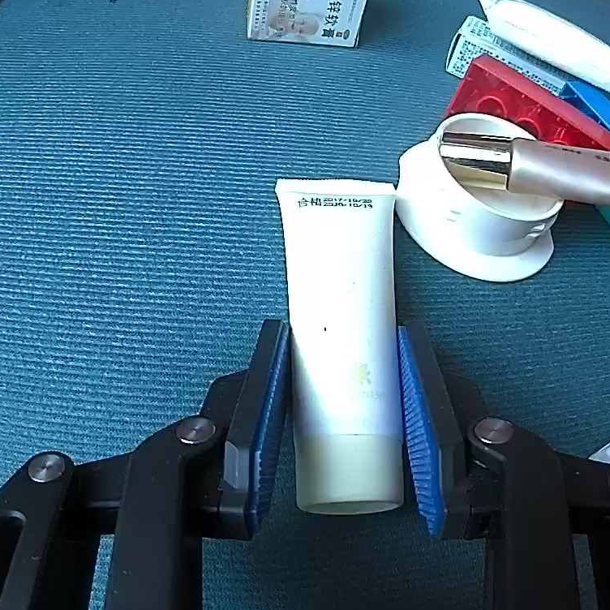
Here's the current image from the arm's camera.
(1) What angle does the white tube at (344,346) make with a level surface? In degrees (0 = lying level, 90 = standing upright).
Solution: 6 degrees
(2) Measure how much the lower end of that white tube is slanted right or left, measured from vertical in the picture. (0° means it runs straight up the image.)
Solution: right by 3 degrees
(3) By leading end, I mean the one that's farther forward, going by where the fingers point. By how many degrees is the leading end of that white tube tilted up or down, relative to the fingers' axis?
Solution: up by 42 degrees
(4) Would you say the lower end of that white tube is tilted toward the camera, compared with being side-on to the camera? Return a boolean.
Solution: true
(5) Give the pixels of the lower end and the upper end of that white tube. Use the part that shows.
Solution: (354,514) and (334,176)
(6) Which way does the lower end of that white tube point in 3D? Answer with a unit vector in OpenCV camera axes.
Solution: x=0.02, y=0.93, z=-0.38
